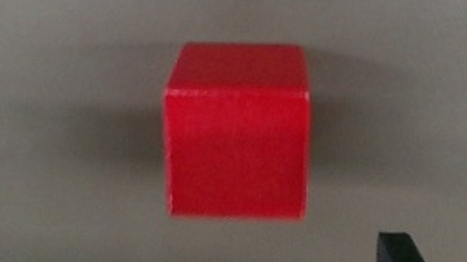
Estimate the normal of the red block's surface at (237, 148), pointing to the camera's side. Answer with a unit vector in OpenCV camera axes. x=-0.04, y=0.43, z=-0.90
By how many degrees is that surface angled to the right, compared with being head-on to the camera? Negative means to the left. -2
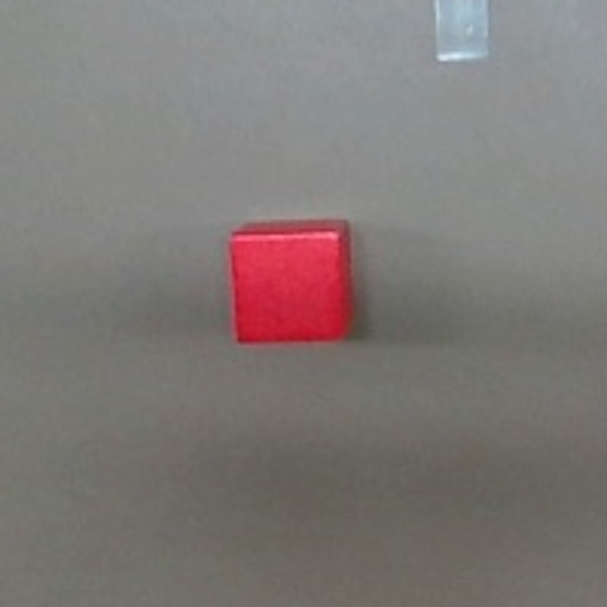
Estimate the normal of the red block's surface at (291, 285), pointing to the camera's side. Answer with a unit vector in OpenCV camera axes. x=-0.13, y=0.12, z=-0.98
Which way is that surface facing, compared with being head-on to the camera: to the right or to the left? Left
